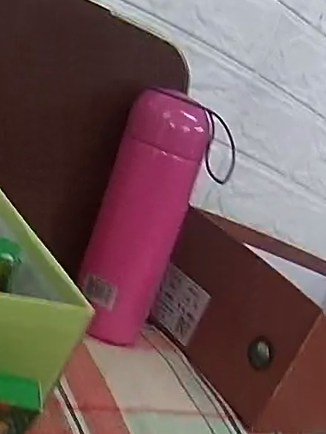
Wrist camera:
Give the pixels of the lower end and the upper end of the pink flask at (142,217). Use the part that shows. (103,342) and (175,91)
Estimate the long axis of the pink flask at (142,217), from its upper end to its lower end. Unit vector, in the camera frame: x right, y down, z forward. (-0.30, 0.94, 0.14)
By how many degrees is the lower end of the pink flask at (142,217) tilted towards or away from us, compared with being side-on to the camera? away by 9 degrees
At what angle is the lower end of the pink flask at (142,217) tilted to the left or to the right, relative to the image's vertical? left by 16 degrees
